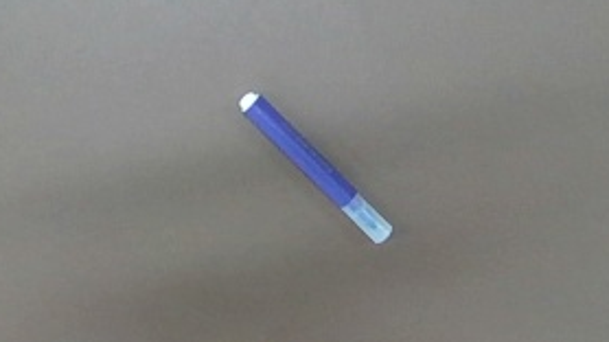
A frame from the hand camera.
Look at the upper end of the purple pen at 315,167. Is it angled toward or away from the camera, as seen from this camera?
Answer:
Toward
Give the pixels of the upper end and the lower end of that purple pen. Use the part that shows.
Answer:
245,96 and 386,238
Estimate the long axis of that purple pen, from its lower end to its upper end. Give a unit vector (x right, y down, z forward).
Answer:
x=-0.69, y=-0.70, z=-0.19
